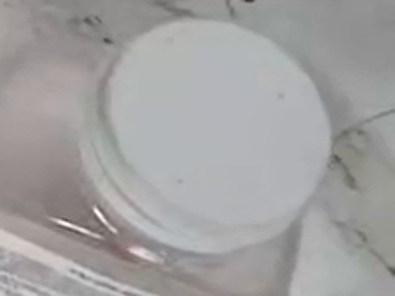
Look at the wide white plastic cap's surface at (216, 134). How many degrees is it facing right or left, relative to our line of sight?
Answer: Right by 17 degrees.
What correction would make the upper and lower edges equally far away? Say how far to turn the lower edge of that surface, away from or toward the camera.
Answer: Turn it away from the camera by 15 degrees.
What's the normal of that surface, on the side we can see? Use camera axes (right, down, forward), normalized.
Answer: x=0.27, y=-0.24, z=-0.93
